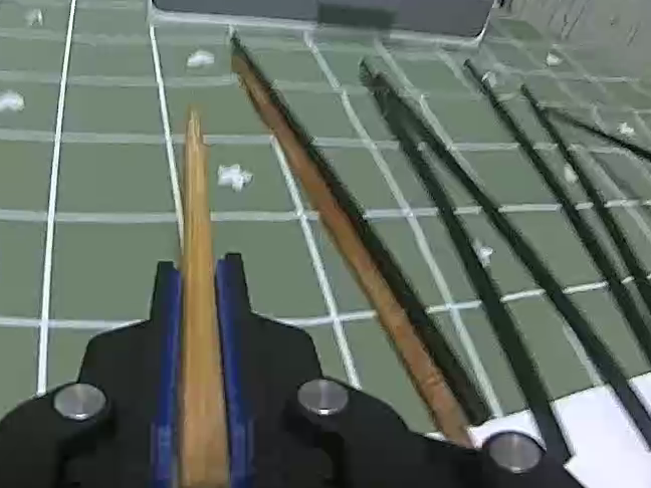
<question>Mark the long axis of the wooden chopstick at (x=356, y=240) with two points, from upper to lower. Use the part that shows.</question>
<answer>(x=228, y=41) and (x=476, y=440)</answer>
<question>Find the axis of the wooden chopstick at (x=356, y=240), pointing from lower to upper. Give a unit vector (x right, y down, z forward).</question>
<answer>(-0.42, -0.72, 0.56)</answer>
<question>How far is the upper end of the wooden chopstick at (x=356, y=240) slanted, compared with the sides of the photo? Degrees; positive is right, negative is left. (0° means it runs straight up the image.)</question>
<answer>-32</answer>
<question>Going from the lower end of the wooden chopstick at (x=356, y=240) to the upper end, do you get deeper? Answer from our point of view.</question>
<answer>yes</answer>
